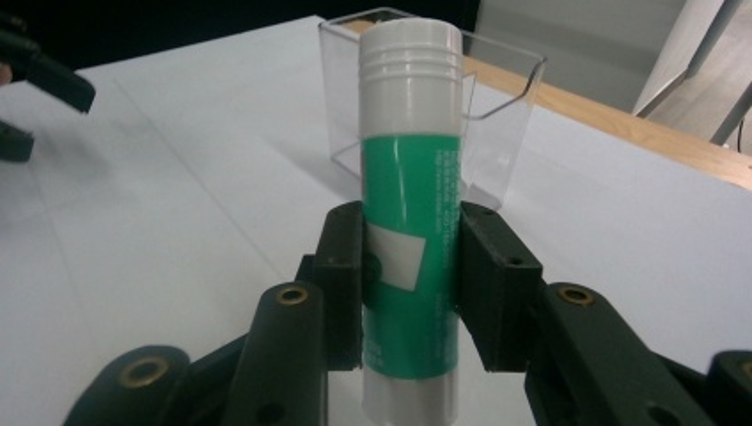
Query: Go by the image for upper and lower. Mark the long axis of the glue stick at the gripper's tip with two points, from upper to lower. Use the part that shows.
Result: (405, 18) and (413, 424)
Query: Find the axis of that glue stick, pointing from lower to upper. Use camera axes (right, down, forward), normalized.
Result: x=-0.02, y=-1.00, z=-0.05
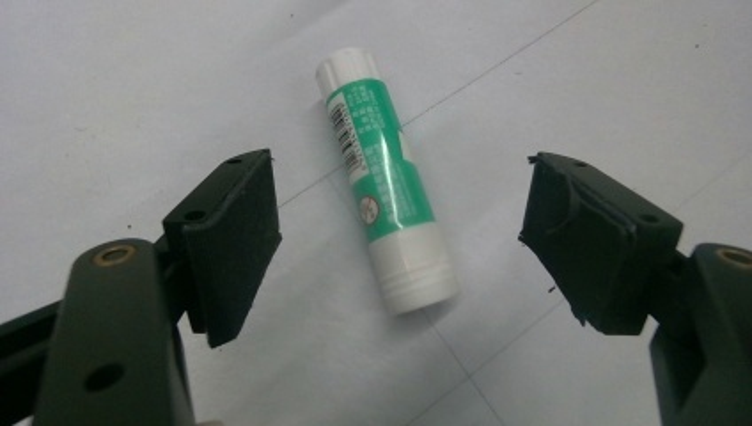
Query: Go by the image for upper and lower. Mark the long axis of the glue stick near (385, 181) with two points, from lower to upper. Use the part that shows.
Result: (430, 306) and (338, 50)
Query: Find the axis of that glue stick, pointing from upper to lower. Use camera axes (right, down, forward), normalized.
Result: x=0.33, y=0.93, z=-0.16
